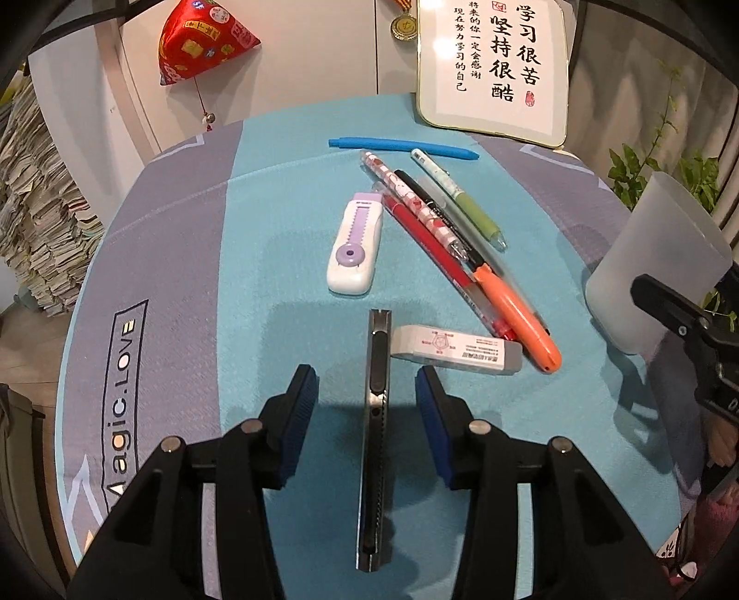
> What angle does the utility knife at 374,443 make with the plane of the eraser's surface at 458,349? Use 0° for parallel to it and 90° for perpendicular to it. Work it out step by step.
Ends: upper 380,309; lower 366,572
Axis, lower to upper (right, down, forward): [0.05, -0.87, 0.50]
Other normal: [-0.06, -0.50, -0.87]
Result: 0 deg
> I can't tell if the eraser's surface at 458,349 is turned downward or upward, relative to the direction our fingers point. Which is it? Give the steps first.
Normal (right, down, forward): [-0.06, -0.50, -0.87]
Fingers: [-0.01, -0.26, 0.97]
Result: up
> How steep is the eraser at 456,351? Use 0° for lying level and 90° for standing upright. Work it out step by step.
Ends: right 522,363; left 390,337
Axis, left to right (right, down, forward): [0.96, 0.20, -0.18]
Up: [-0.03, -0.53, -0.85]
Result: 1 deg
